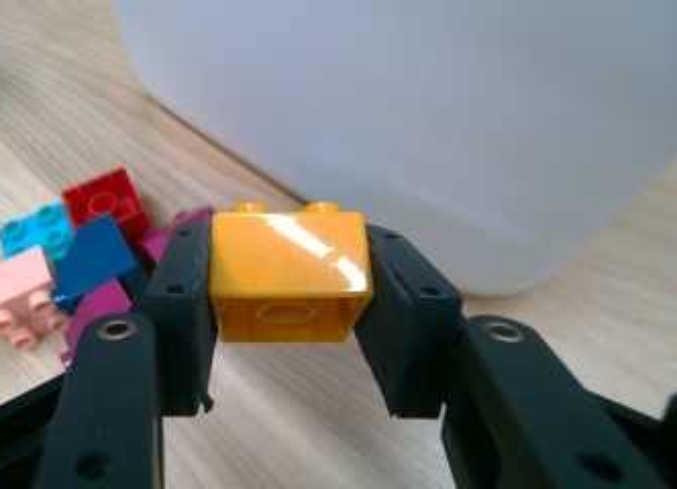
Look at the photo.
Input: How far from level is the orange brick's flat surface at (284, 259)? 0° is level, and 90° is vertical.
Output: 6°
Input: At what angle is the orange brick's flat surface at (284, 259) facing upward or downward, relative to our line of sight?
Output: 27° upward
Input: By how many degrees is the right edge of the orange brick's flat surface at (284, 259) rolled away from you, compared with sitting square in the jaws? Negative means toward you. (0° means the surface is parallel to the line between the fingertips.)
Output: -4
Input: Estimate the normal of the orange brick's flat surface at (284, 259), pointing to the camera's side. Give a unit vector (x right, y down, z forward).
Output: x=0.11, y=-0.48, z=-0.87
